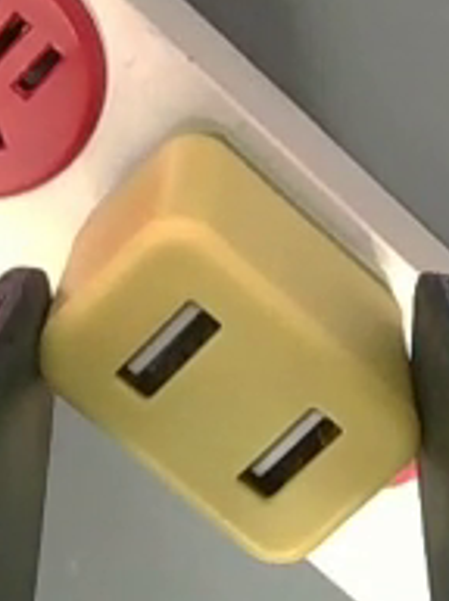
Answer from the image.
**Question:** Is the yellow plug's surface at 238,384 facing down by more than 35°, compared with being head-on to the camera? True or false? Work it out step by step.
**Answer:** Normal (right, down, forward): x=-0.01, y=0.37, z=-0.93
Result: false

